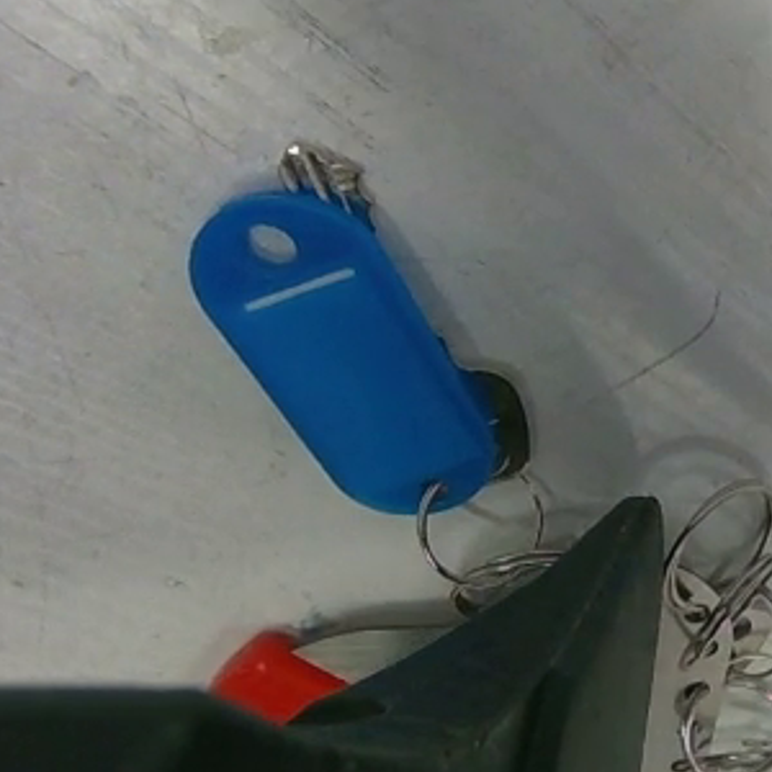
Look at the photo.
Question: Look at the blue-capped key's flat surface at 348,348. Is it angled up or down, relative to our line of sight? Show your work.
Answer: Normal (right, down, forward): x=-0.10, y=0.52, z=-0.85
Result: Down

